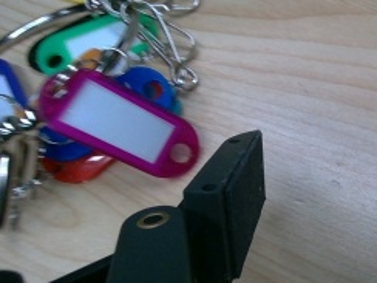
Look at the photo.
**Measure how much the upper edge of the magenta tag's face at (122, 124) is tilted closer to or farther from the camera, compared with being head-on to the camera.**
farther by 2°

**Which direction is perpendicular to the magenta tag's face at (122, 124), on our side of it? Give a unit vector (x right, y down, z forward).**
(0.27, 0.00, -0.96)

